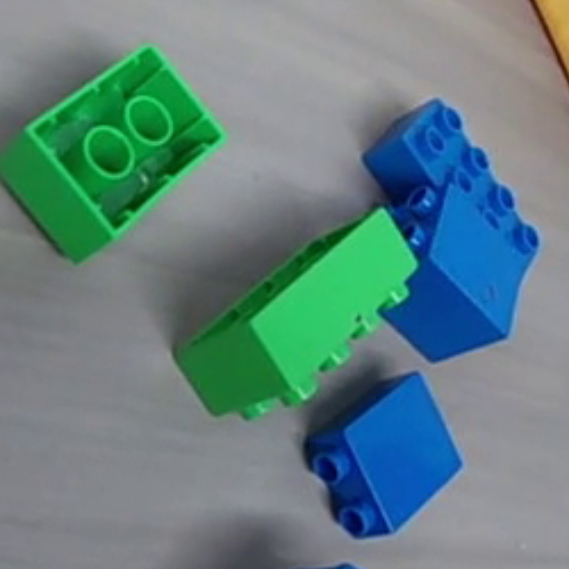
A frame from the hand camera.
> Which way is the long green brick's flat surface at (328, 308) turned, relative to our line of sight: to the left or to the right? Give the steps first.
Normal (right, down, forward): x=0.64, y=-0.31, z=-0.70
Result: to the right
